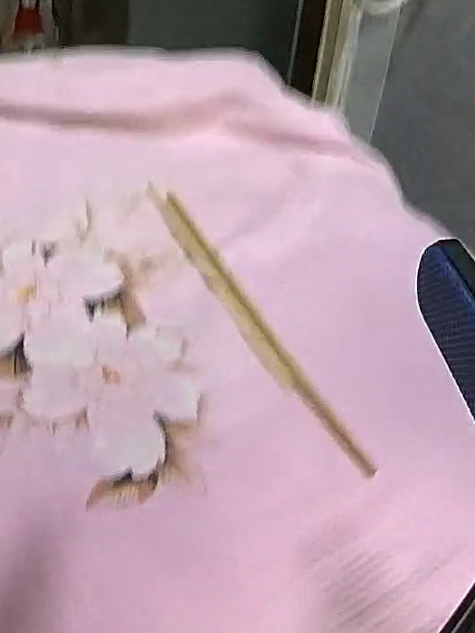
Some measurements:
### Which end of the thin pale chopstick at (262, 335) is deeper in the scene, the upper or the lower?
the upper end

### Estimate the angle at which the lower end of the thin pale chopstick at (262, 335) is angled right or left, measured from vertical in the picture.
right by 37 deg

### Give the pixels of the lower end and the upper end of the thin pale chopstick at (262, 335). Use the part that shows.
(374, 474) and (154, 188)

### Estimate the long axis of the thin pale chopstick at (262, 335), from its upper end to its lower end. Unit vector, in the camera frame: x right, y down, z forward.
[0.49, 0.69, -0.53]

